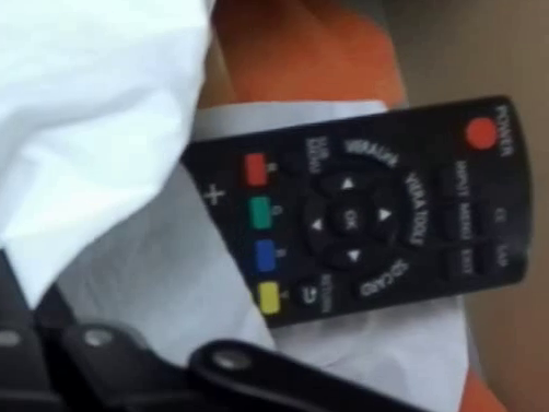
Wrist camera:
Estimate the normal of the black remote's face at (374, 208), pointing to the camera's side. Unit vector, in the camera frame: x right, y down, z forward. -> [0.56, 0.00, -0.83]
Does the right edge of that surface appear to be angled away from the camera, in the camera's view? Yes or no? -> Yes
